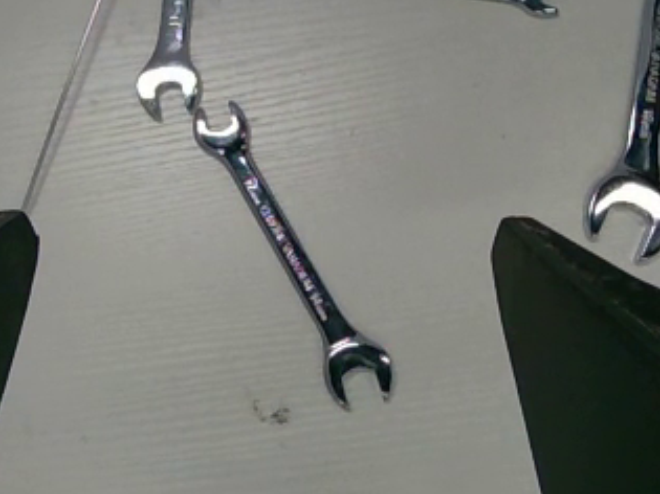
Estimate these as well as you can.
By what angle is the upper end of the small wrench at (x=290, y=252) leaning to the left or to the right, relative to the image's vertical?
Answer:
left by 30 degrees
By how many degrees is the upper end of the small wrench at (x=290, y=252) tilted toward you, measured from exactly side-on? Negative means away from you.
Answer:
-7
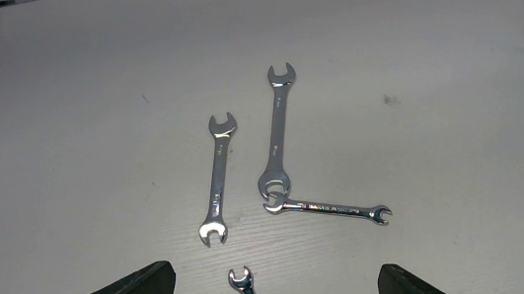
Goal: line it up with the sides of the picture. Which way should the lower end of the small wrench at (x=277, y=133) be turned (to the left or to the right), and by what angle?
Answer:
turn it right by 4 degrees
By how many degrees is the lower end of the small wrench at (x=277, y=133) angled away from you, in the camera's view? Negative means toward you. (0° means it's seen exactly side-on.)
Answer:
-30
